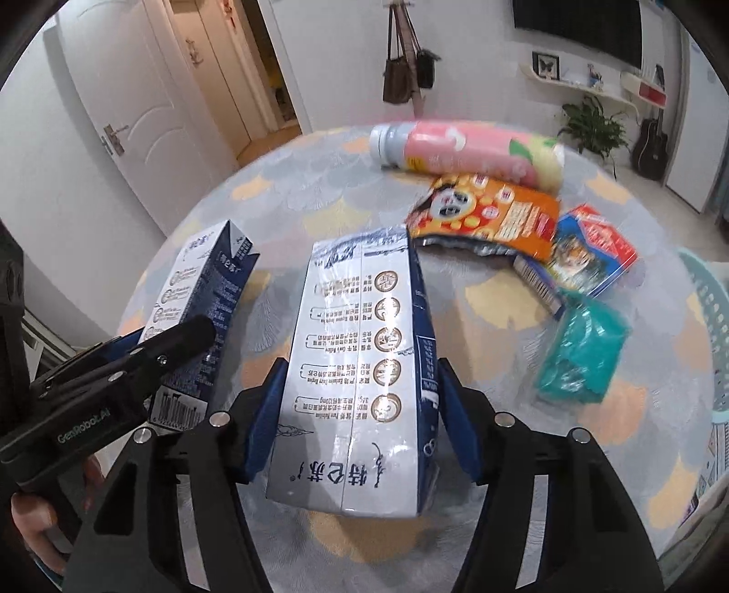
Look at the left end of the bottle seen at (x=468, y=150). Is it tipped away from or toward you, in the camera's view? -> Away
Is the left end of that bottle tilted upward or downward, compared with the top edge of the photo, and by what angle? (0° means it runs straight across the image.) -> Up by 7°
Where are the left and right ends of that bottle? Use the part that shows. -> (x=369, y=143) and (x=564, y=169)
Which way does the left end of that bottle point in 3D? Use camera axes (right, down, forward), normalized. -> [-0.84, -0.28, 0.47]
